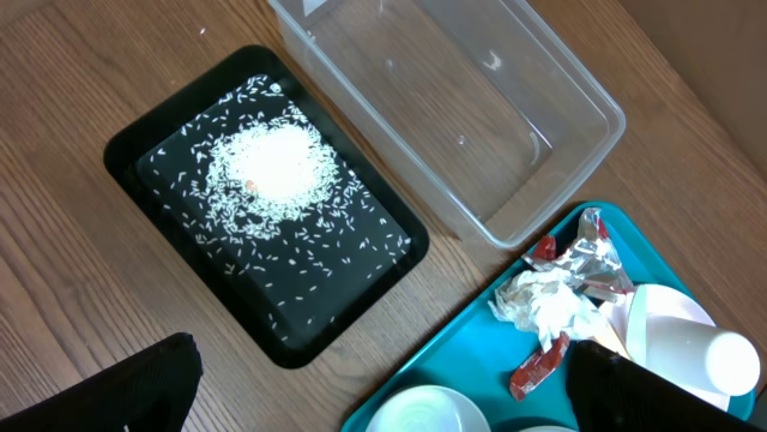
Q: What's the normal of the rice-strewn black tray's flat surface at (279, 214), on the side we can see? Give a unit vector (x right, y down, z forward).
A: [0.15, -0.13, -0.98]
